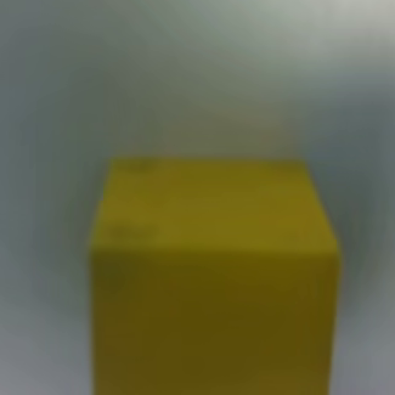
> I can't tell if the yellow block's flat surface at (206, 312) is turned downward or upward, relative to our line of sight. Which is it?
downward
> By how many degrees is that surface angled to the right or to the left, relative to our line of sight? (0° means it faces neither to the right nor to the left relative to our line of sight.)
2° to the right
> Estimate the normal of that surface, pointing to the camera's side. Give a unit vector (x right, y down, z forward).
x=0.03, y=0.43, z=-0.90
